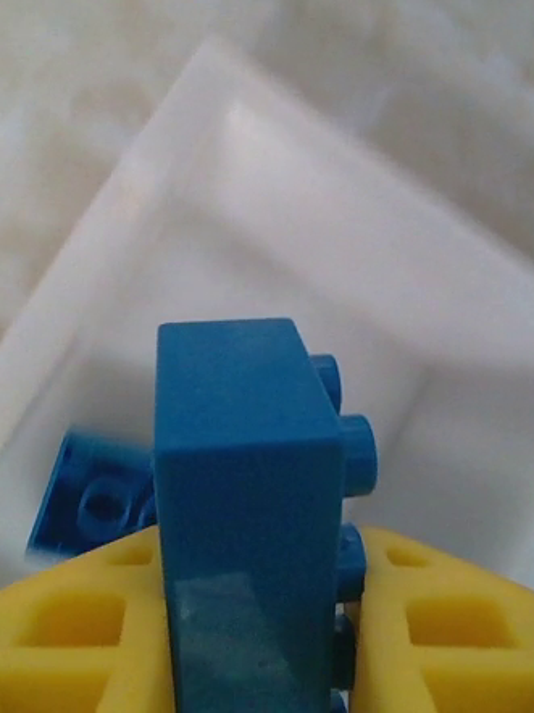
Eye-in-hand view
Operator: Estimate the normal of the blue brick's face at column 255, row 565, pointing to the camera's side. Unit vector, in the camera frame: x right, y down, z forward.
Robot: x=0.12, y=0.37, z=-0.92
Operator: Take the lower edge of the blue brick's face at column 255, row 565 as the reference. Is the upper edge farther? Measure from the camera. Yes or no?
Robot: No.
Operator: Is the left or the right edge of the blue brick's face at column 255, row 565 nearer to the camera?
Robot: Left.
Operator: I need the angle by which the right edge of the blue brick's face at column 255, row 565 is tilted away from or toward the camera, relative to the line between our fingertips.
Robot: Away by 7 degrees.
